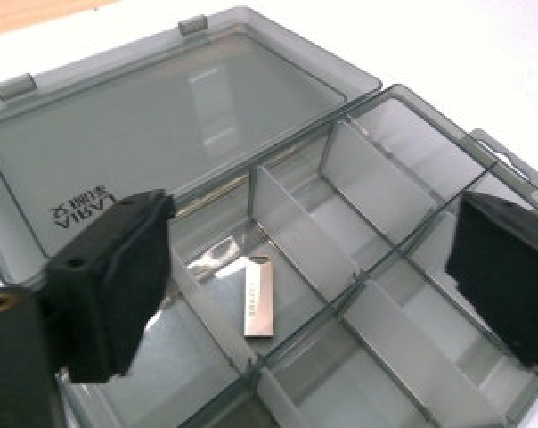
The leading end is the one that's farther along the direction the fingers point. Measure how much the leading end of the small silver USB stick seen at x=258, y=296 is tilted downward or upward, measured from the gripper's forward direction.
up by 39°
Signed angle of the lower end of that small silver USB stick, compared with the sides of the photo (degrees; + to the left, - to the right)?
1
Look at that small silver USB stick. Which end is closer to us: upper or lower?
lower
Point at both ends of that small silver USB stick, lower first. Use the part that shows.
x=258, y=337 and x=259, y=255
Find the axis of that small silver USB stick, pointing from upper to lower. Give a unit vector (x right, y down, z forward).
x=0.00, y=0.84, z=-0.55
